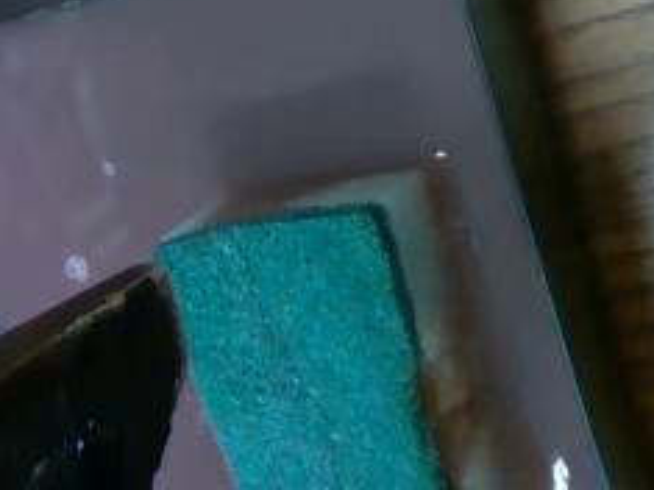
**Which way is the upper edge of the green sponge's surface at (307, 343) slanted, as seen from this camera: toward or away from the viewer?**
toward the viewer

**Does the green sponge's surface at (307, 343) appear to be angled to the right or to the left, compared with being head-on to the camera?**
to the left

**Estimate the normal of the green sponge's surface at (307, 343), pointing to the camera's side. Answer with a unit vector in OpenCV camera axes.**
(-0.49, 0.43, -0.76)

